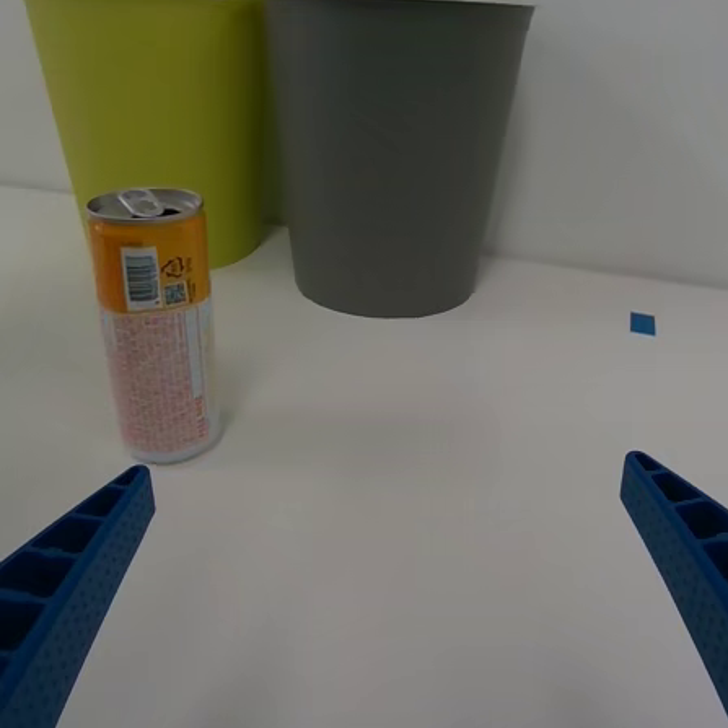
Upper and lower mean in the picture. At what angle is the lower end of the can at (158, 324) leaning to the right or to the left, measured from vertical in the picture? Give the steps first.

Ends: lower (172, 461); upper (144, 187)
Result: 6° right.

